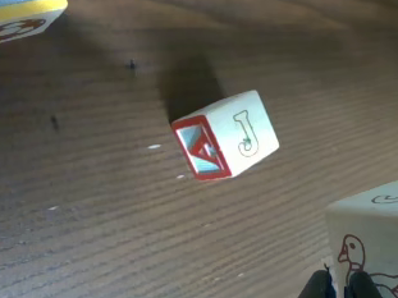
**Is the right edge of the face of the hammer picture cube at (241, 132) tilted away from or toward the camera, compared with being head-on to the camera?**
Away.

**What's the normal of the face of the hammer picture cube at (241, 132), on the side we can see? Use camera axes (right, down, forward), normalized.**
(0.49, -0.08, -0.87)

